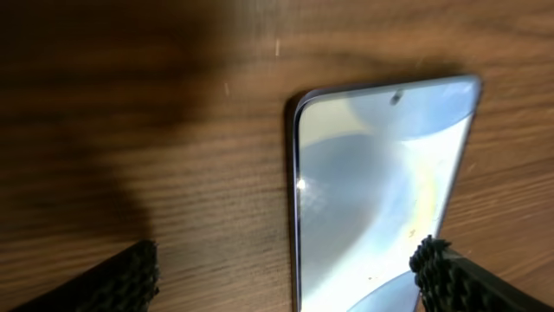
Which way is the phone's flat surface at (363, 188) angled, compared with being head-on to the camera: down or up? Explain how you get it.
Normal (right, down, forward): [0.28, 0.43, -0.86]
Result: down
